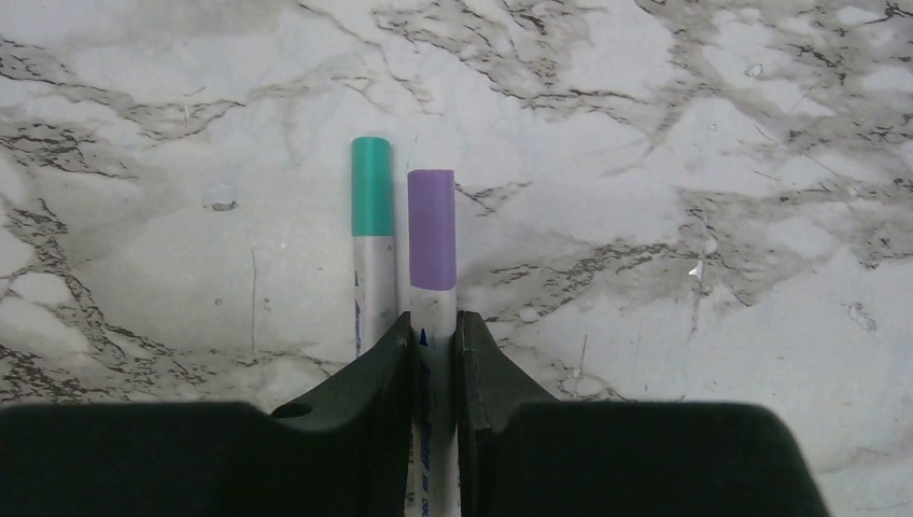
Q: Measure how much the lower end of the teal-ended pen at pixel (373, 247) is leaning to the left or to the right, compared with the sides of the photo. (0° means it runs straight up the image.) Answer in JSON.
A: {"direction": "right", "degrees": 1}
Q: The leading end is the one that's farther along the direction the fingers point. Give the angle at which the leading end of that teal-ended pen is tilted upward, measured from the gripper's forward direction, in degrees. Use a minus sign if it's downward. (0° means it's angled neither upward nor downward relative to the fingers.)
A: 42
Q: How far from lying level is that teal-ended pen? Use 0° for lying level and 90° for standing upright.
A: 1°.
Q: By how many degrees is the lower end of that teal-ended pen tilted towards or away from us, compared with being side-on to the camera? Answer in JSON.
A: {"direction": "none", "degrees": 0}
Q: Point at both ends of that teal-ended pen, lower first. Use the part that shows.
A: (376, 356) and (371, 137)
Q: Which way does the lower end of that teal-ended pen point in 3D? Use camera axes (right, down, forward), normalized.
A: (0.02, 1.00, 0.02)
